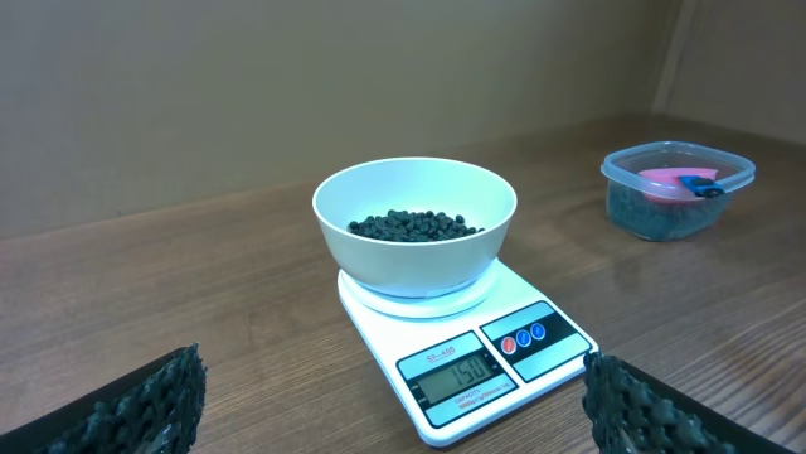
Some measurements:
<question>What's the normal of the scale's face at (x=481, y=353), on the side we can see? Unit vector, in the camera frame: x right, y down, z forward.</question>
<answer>x=0.02, y=-0.82, z=-0.58</answer>
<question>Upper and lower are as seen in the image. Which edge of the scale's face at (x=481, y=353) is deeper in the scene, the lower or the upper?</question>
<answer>Upper.</answer>
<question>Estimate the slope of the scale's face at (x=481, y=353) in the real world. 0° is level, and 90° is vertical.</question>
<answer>6 degrees.</answer>
